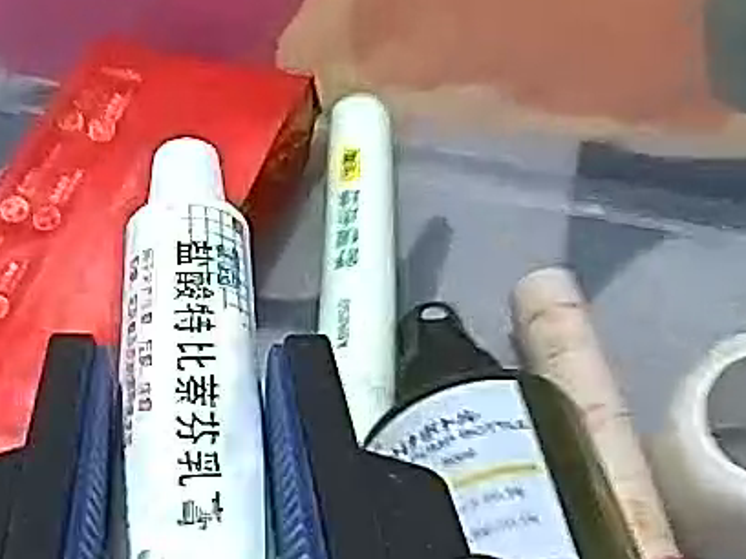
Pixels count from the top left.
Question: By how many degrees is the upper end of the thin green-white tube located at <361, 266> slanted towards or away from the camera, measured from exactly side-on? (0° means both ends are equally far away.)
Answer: away by 43 deg

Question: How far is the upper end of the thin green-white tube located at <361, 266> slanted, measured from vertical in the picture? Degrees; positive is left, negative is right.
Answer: 1

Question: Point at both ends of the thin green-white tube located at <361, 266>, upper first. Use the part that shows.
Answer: <358, 95> and <362, 437>

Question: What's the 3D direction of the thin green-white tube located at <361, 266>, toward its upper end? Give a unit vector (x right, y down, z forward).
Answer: x=-0.02, y=-0.75, z=0.66

